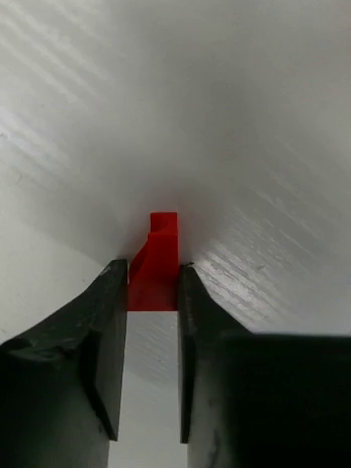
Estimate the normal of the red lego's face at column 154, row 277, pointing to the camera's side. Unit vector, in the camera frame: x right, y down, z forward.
[-0.05, 0.34, -0.94]
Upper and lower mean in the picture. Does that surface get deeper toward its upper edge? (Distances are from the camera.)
No.
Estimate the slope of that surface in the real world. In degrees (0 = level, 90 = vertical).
10°.
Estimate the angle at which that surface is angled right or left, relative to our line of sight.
Left by 7°.
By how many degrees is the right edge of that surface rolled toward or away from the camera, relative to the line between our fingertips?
Toward by 4°.
